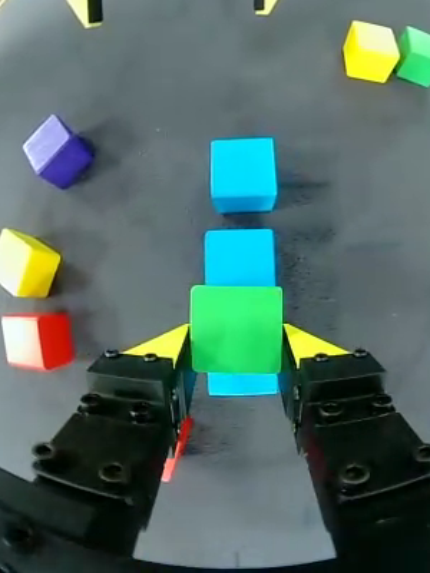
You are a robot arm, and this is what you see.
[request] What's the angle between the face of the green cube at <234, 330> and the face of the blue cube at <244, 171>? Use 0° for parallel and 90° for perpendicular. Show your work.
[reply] Normal (right, down, forward): [-0.11, -0.10, -0.99]
Other normal: [-0.12, -0.02, -0.99]
Result: 5 degrees
